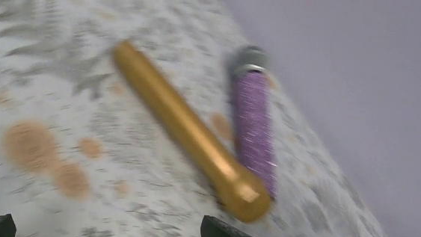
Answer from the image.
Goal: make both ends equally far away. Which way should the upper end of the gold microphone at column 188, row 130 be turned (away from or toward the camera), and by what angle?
Turn it 5° away from the camera.

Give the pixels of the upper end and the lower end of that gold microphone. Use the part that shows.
column 115, row 47 and column 262, row 215

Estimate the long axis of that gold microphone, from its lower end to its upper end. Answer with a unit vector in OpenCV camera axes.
[-0.65, -0.76, -0.10]

